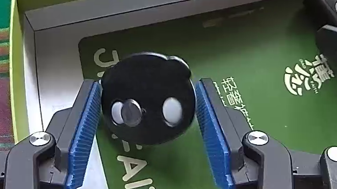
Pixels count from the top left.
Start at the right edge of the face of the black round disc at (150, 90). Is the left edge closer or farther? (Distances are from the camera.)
Farther
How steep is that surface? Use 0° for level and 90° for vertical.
32 degrees
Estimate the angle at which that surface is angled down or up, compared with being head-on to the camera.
7 degrees down
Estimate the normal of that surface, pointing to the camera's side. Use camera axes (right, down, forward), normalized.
(-0.13, 0.14, -0.98)
